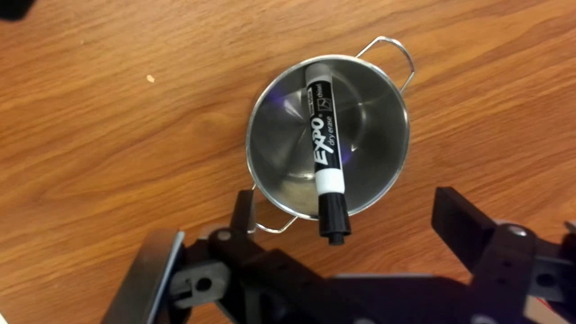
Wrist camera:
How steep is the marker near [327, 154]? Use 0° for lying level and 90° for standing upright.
38 deg.
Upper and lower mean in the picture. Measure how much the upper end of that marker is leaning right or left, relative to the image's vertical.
6 deg left.
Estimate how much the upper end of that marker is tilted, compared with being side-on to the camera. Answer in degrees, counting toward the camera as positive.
-25
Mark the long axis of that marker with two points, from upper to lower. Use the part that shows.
[318, 63] and [336, 245]
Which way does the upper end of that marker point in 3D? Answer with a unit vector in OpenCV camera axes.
x=-0.05, y=-0.92, z=0.38
